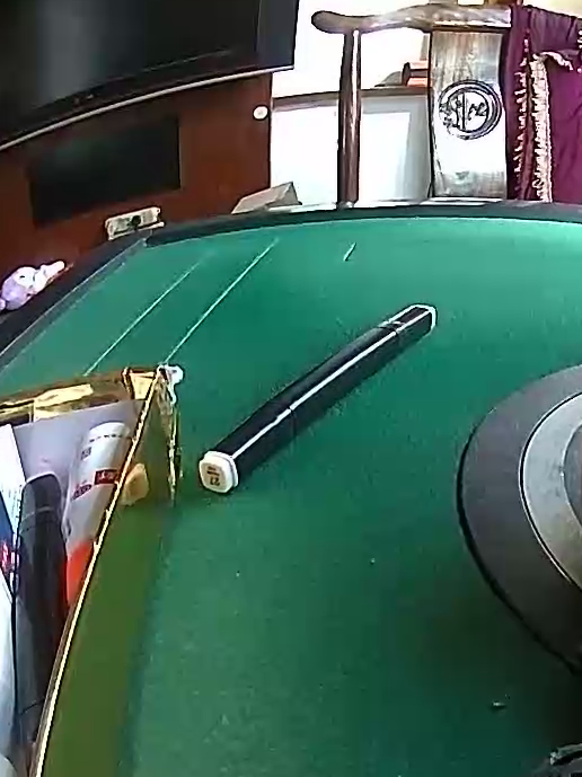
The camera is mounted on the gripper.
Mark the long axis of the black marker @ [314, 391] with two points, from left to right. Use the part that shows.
[204, 485] and [433, 308]

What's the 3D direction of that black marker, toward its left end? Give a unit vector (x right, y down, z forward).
[-0.57, 0.42, -0.70]

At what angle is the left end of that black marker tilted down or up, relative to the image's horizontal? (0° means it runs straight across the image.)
38 degrees down

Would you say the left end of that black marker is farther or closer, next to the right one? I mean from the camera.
Closer

